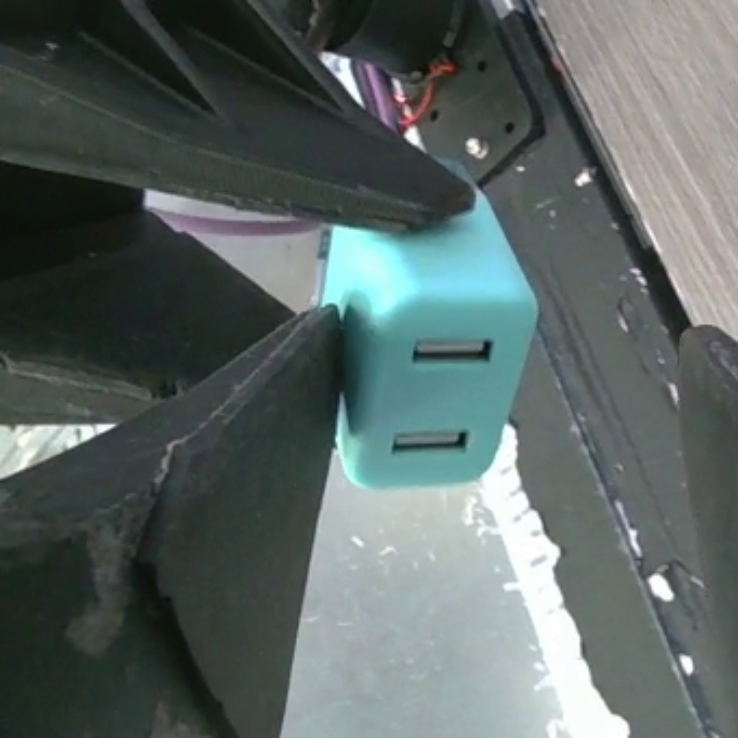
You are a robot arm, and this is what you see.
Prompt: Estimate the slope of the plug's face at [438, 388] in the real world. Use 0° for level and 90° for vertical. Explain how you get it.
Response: Normal (right, down, forward): (0.07, 0.62, -0.78)
Up: (-0.79, -0.01, -0.62)
Result: 65 degrees

